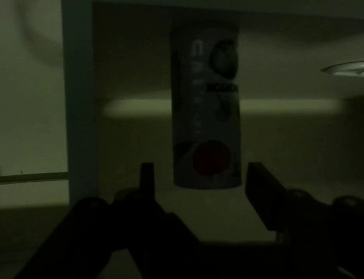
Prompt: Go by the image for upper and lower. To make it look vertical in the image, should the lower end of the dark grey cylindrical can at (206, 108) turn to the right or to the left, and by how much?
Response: turn it to the left by 3°

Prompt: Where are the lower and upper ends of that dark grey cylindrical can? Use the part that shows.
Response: (210, 188) and (201, 23)

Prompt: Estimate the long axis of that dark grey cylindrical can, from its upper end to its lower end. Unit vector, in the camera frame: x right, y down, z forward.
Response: x=0.06, y=1.00, z=0.02

